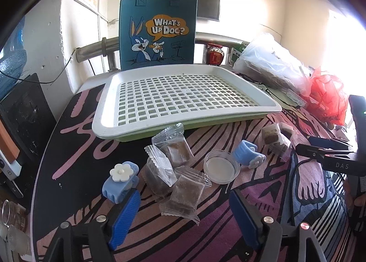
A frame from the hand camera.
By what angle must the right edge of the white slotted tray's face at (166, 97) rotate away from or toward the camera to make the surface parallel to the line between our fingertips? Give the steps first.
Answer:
Normal (right, down, forward): [0.05, -0.76, -0.65]
Line between the fingertips: [1.00, 0.01, 0.01]
Result: turn it 3° toward the camera
